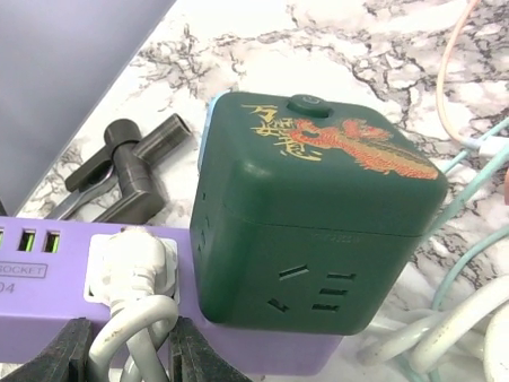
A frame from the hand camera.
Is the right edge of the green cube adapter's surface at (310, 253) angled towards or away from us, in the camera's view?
away from us
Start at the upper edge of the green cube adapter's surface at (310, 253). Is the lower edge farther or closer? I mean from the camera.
farther
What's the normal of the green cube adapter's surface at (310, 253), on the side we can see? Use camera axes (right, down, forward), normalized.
(0.11, 0.53, -0.84)
